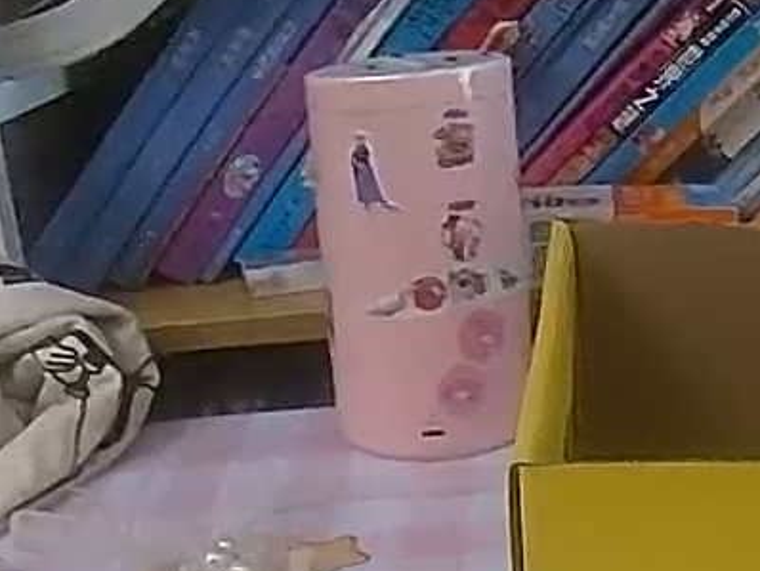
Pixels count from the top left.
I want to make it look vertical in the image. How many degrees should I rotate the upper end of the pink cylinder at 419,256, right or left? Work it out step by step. Ends: upper 407,55; lower 432,458
Result: turn it 4° right
